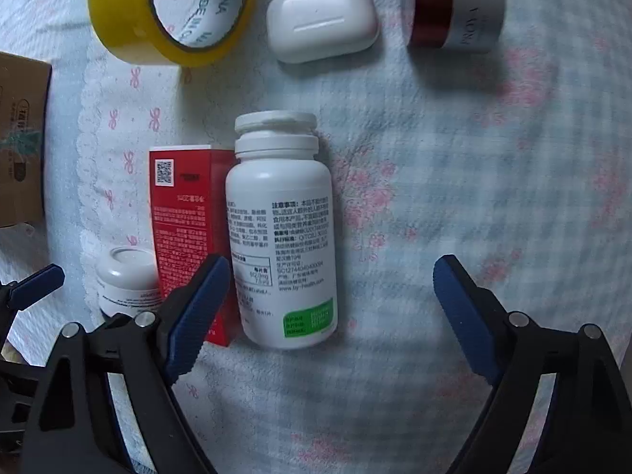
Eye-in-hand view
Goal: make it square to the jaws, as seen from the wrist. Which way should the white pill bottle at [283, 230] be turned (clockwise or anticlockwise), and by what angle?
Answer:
turn it 2 deg clockwise
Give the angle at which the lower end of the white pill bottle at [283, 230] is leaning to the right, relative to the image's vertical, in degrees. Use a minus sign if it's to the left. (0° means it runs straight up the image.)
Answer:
3
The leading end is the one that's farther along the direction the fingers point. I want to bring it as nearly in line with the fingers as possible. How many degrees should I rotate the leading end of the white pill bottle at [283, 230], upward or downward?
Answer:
turn it 74 deg downward
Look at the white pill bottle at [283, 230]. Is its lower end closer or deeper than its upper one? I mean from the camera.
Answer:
deeper
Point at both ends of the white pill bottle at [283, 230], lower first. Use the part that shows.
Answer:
[291, 349] and [279, 109]
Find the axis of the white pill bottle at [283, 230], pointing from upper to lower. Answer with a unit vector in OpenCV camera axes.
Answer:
[0.04, 0.99, 0.16]
